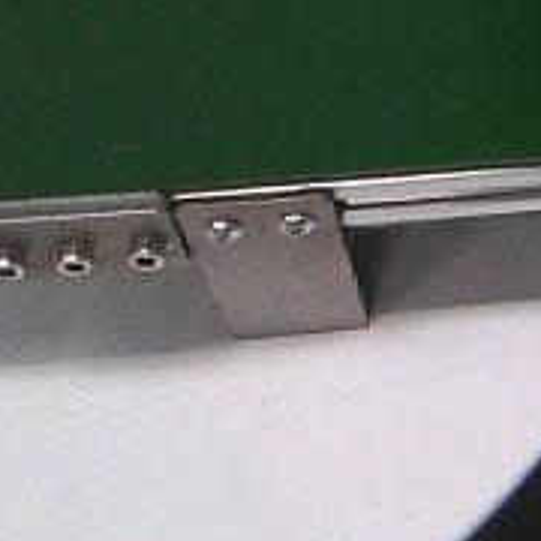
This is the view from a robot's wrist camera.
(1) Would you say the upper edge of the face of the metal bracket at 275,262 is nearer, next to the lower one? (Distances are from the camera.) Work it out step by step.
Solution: Normal (right, down, forward): (-0.01, 0.89, -0.45)
Result: yes
